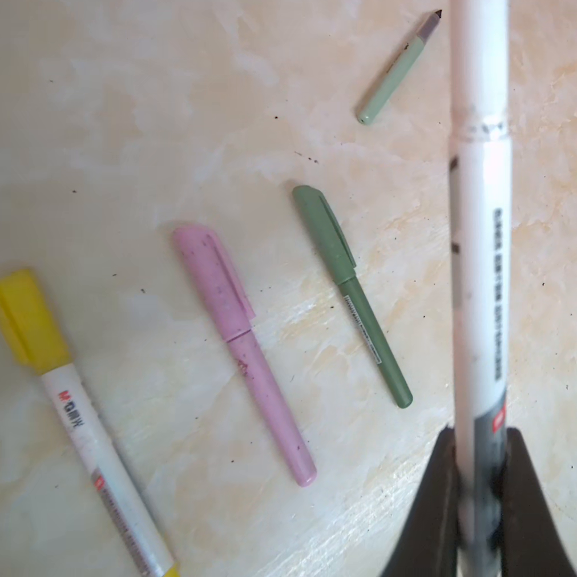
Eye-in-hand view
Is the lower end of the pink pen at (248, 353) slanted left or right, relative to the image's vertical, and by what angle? 25° right
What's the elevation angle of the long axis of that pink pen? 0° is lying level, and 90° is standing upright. 2°
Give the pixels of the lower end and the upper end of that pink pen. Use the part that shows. (309, 483) and (189, 224)
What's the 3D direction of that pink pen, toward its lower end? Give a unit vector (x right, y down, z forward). x=0.42, y=0.91, z=0.00
